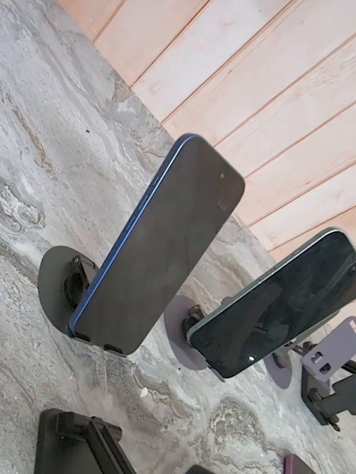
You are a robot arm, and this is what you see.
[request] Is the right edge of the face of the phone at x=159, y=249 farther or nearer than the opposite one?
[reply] Farther.
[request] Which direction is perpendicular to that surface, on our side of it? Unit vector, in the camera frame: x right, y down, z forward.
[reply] (0.58, 0.35, -0.73)
